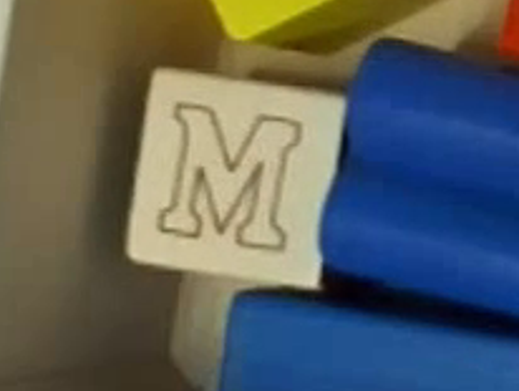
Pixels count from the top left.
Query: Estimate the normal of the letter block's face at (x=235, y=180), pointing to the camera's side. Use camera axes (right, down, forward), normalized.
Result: x=-0.45, y=-0.06, z=-0.89
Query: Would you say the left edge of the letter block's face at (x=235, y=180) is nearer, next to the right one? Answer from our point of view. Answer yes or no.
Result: No
